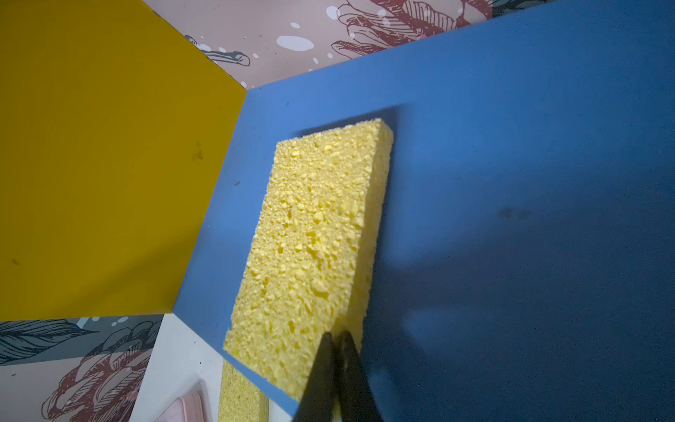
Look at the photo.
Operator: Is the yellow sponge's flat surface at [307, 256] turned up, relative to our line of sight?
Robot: yes
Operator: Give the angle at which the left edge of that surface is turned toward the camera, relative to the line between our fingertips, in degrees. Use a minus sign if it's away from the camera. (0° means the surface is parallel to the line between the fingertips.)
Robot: -32
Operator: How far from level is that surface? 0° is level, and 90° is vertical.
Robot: 1 degree
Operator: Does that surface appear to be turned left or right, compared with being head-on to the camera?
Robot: left
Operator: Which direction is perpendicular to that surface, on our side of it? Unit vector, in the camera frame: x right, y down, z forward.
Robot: x=-0.52, y=-0.30, z=-0.80
